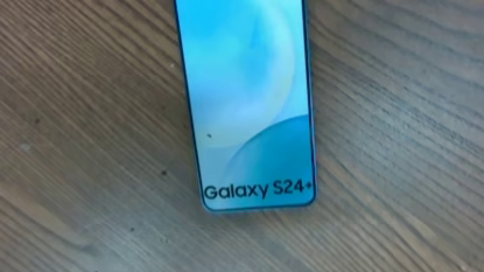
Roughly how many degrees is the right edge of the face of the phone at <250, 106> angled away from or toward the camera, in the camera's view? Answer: toward the camera by 6°
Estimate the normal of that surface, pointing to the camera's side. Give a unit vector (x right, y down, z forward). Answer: x=-0.13, y=0.12, z=-0.98
